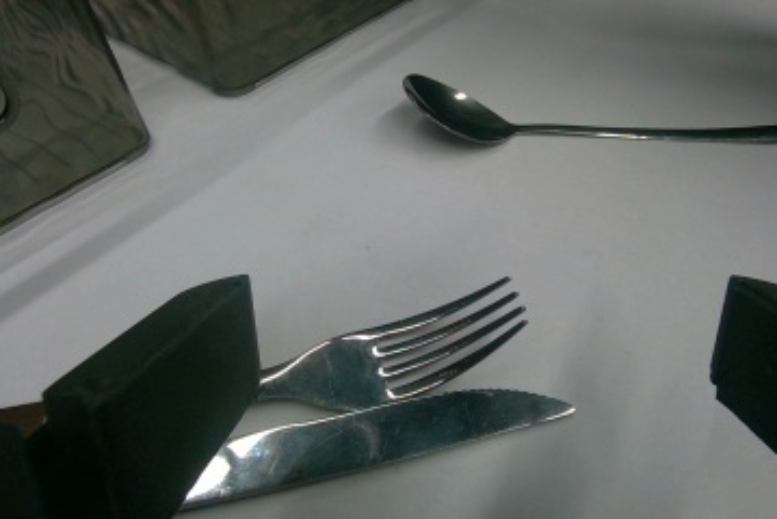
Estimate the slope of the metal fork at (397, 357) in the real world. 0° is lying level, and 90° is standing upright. 2°
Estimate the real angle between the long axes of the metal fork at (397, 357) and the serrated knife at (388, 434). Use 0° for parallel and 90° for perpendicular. 7°
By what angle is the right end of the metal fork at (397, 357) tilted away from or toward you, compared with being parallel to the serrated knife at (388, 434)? 4° away
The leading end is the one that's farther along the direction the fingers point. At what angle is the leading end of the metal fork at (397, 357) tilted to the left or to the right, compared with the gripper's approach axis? 68° right
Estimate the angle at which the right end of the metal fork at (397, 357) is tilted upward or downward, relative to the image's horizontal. 16° up
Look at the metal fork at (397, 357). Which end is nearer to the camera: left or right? Left
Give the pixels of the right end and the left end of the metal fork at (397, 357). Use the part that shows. (526, 320) and (258, 397)
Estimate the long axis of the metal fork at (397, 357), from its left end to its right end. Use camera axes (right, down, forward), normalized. x=0.95, y=-0.21, z=0.22
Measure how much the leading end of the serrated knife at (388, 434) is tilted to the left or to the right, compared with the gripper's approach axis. 75° right
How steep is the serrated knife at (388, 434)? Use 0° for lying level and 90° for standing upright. 0°
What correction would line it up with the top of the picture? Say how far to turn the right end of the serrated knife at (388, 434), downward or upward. Turn it 12° down
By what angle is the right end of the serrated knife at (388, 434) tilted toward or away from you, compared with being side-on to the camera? 5° away
